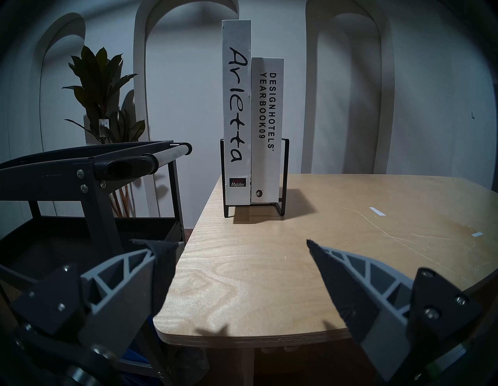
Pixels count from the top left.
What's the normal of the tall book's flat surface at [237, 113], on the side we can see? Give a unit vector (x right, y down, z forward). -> [0.04, 0.30, -0.95]
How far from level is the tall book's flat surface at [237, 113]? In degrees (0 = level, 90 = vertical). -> 89°
